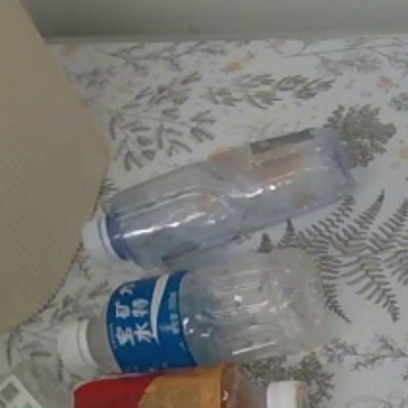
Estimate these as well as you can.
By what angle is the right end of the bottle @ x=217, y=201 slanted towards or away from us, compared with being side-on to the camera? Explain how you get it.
Ends: right x=346, y=155; left x=84, y=248
Axis, left to right (right, down, forward): (0.93, -0.34, -0.12)
Result: 6 degrees towards
